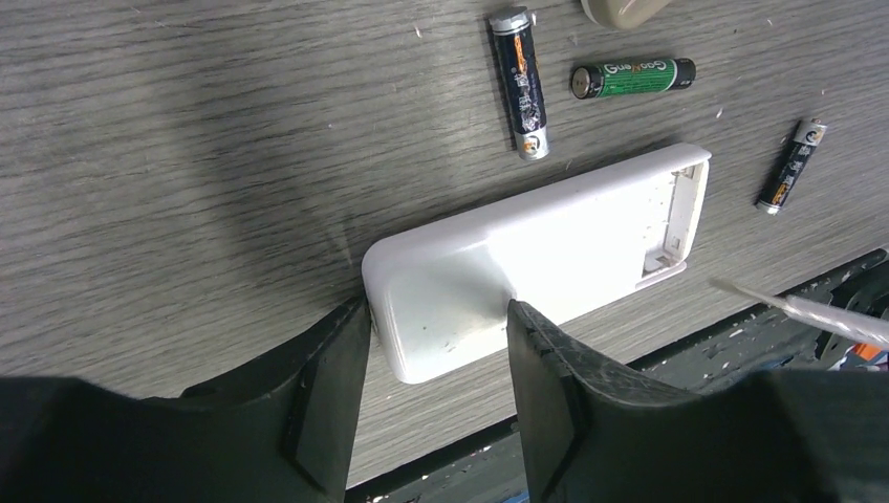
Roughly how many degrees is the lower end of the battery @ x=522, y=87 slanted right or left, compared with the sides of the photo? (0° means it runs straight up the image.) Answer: right by 9°
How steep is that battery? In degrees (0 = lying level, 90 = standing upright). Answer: 0°
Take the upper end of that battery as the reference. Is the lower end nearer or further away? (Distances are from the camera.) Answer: further away
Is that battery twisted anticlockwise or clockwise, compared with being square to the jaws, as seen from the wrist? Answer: anticlockwise
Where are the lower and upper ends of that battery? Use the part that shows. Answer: x=533, y=160 and x=510, y=7
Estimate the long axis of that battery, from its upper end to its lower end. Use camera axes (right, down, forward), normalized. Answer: x=0.25, y=0.76, z=0.60
